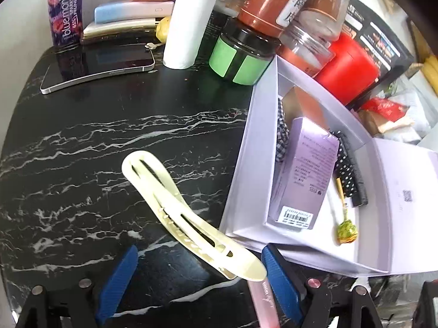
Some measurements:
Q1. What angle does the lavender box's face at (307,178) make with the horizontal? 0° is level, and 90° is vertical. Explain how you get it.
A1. Normal (right, down, forward): [0.21, 0.05, -0.98]
Up: [0.36, -0.44, -0.82]
Result: 31 degrees.

